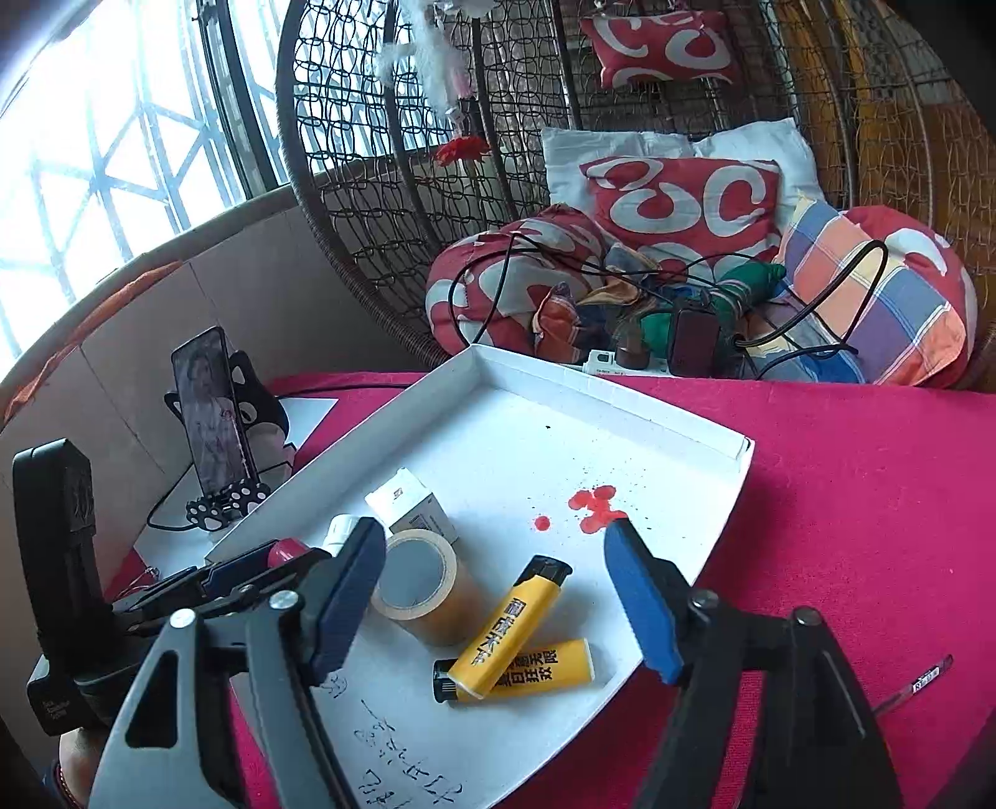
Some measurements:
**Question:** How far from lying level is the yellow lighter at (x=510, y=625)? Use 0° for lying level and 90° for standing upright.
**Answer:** 2 degrees

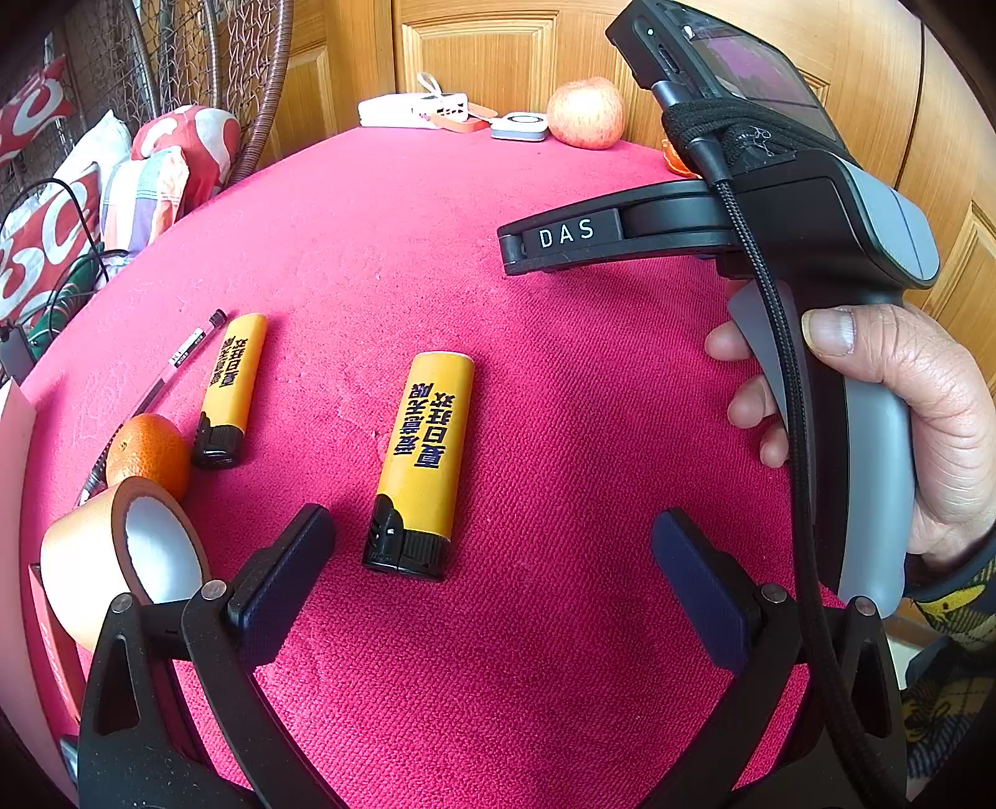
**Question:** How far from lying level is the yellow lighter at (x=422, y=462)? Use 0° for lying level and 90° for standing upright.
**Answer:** 0 degrees

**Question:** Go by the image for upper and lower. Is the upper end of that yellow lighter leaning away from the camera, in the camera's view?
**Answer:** Yes

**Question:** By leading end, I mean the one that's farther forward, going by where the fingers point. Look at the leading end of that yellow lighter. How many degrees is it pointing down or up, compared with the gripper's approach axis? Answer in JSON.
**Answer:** {"direction": "up", "degrees": 40}

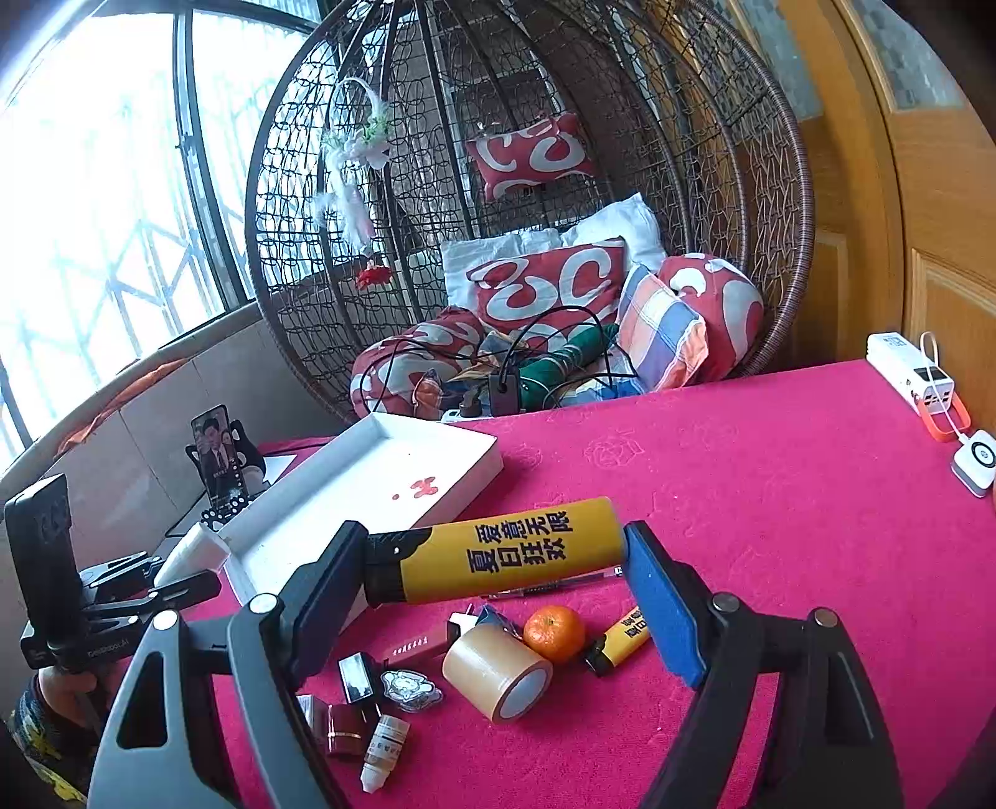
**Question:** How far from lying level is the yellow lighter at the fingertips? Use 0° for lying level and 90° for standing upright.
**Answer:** 16 degrees

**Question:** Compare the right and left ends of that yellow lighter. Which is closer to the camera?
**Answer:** Left

